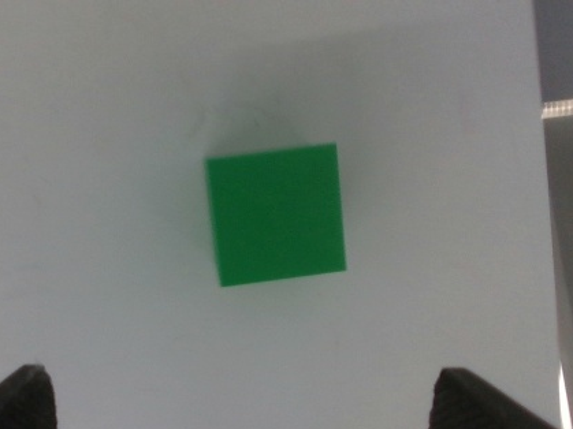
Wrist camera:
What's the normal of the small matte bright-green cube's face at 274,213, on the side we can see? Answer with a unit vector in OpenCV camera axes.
[0.18, 0.07, -0.98]

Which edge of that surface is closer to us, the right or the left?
left

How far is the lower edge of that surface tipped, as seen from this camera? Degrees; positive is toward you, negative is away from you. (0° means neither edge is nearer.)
-4

